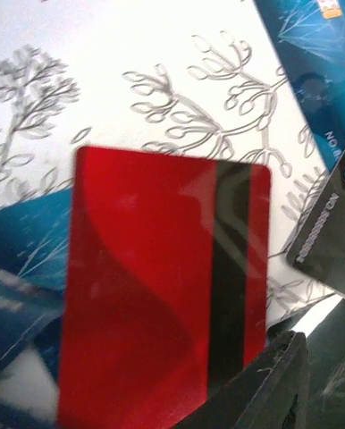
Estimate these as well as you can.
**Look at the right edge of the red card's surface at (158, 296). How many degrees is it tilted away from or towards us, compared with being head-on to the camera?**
away by 1°

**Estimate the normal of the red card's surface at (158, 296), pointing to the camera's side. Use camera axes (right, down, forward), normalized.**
x=0.04, y=-0.04, z=-1.00

